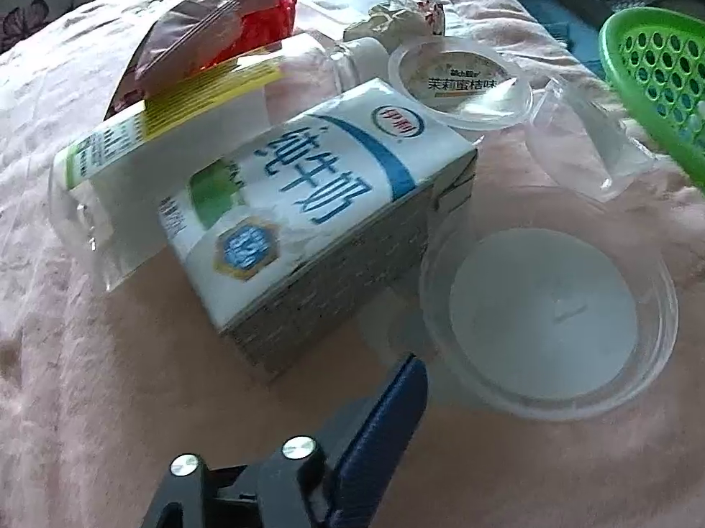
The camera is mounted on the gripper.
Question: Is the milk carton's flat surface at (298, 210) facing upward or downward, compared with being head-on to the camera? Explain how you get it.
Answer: Normal (right, down, forward): x=-0.10, y=-0.57, z=-0.81
Result: upward

